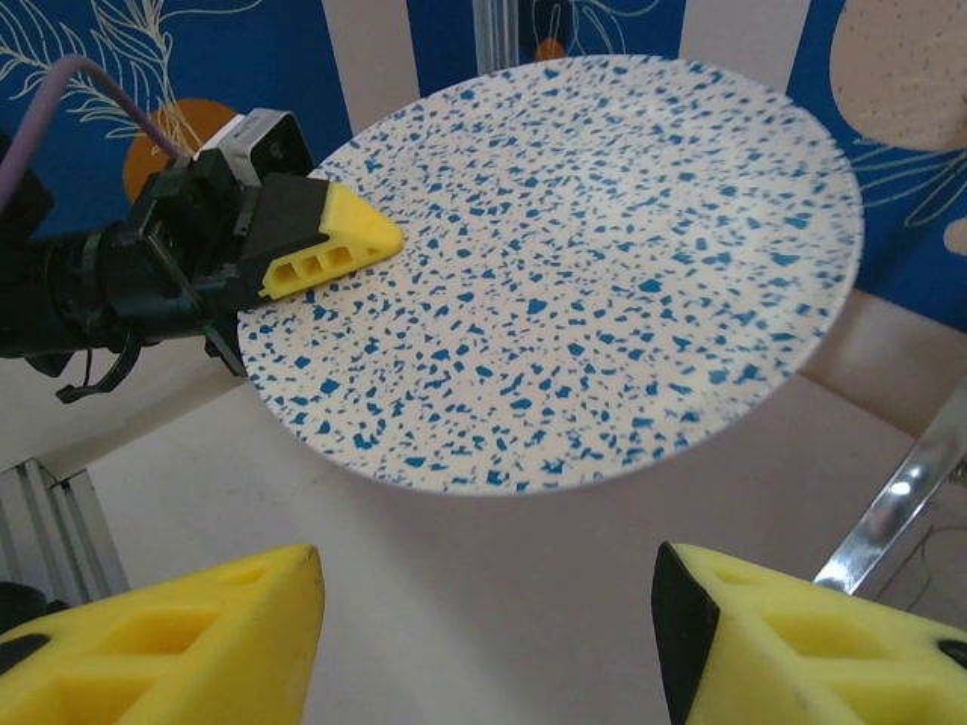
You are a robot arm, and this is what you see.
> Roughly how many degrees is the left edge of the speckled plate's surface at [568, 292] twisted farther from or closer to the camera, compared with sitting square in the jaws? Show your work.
Normal (right, down, forward): [-0.22, -0.60, -0.77]
Line between the fingertips: [1.00, 0.01, 0.00]
Result: 13° farther from the camera
